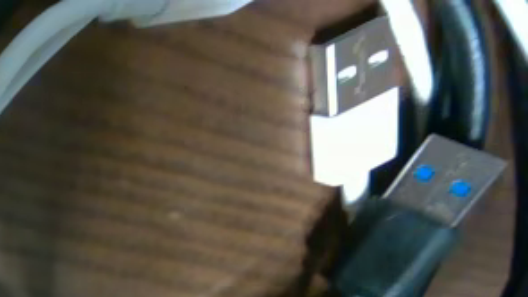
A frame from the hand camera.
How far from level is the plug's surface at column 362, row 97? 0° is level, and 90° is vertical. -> 8 degrees
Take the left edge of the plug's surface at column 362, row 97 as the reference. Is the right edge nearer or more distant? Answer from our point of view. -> more distant
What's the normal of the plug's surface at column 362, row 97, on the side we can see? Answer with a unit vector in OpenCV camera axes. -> (0.65, 0.13, -0.75)
